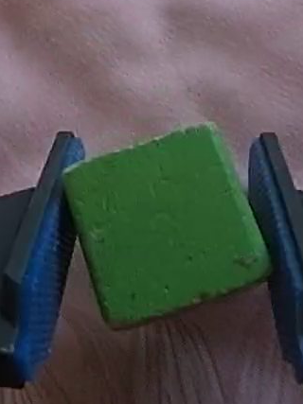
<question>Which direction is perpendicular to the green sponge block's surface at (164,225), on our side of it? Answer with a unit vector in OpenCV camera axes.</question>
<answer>(-0.08, -0.23, -0.97)</answer>
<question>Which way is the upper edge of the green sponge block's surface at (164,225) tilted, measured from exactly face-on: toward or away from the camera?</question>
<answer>away</answer>
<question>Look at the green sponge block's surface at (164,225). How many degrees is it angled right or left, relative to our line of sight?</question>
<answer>left by 4 degrees</answer>
